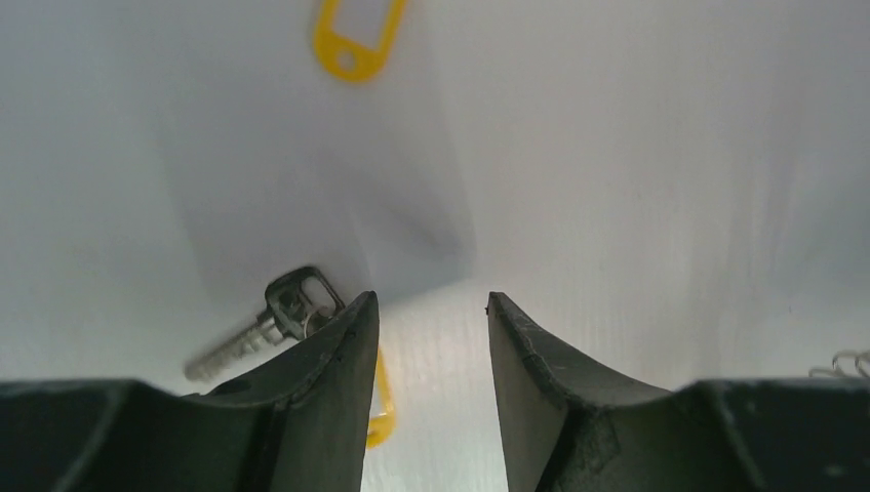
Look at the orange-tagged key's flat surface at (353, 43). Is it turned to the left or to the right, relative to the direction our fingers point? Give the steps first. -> Normal (right, down, forward): (0.32, 0.23, -0.92)
Fingers: (0.00, -0.77, 0.64)
Result: to the right
